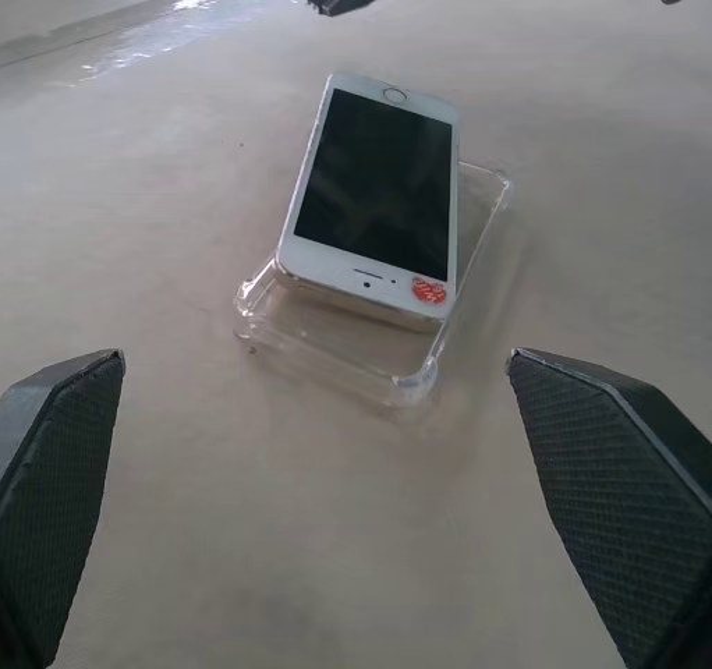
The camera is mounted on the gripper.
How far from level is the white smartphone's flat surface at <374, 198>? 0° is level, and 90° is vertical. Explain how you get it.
Normal (right, down, forward): x=0.27, y=-0.53, z=-0.81
Up: x=0.19, y=-0.65, z=-0.73
Result: 9°.
